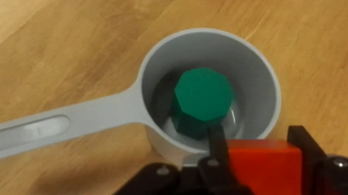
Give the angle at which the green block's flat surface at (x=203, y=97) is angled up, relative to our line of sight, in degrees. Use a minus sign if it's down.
23

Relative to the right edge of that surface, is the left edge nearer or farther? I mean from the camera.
Nearer.

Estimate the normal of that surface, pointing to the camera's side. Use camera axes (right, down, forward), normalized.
x=0.08, y=-0.38, z=-0.92

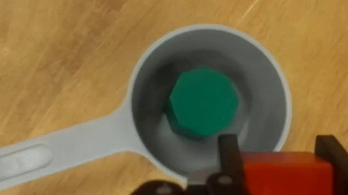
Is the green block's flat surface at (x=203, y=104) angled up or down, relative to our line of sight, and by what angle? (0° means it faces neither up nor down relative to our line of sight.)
Up by 7 degrees.

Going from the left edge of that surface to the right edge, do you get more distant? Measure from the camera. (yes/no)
Yes.

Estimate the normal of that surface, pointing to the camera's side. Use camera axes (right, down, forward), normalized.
x=0.09, y=-0.13, z=-0.99

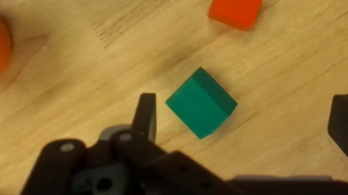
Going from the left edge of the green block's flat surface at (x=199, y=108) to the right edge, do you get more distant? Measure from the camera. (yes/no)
No.

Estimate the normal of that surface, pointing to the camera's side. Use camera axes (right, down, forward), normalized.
x=-0.21, y=0.27, z=-0.94

